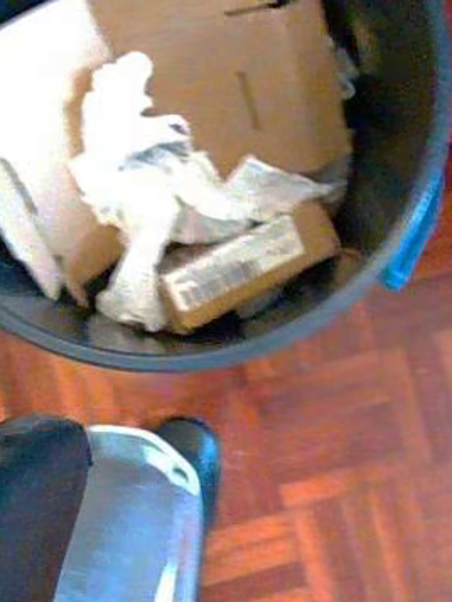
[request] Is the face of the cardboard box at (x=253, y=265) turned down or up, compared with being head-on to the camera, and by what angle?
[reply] Up by 7°.
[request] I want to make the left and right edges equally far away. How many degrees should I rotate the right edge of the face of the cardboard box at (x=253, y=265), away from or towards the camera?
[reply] Turn it towards the camera by 11°.
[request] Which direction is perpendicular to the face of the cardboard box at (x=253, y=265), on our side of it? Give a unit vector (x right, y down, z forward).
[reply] (0.16, -0.07, -0.99)
